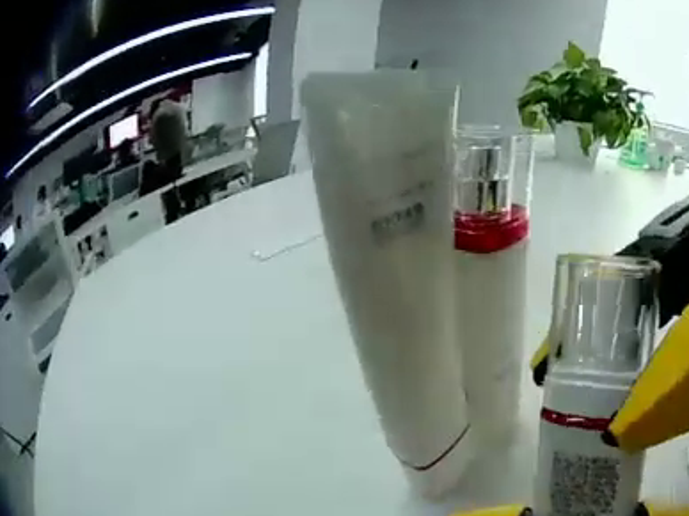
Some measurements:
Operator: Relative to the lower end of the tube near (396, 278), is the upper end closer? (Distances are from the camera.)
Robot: yes
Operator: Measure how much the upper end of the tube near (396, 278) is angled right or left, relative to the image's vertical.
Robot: left by 8 degrees
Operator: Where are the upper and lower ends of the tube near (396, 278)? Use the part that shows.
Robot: (387, 61) and (446, 493)
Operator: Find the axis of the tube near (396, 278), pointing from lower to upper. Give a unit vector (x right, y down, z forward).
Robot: [-0.20, -0.92, -0.33]
